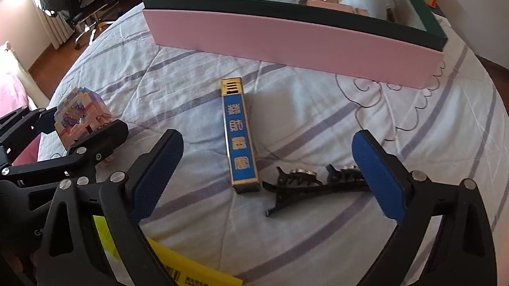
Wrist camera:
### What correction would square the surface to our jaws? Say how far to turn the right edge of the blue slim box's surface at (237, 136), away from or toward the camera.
0 degrees.

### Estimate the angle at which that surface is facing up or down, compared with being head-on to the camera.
Up by 27 degrees.

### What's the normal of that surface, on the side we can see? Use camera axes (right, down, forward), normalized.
(-0.04, -0.42, -0.90)

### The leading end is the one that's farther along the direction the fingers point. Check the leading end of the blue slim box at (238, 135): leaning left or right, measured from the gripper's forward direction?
Left.

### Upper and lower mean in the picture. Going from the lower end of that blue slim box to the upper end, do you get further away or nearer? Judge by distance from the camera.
Further away.

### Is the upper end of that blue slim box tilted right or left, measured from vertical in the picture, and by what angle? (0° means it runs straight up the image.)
Left by 8 degrees.

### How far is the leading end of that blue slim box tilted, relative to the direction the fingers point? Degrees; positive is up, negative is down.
31

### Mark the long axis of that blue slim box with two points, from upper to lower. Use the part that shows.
(231, 78) and (247, 192)

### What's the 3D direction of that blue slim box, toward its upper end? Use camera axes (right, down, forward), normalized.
(-0.16, -0.89, 0.42)

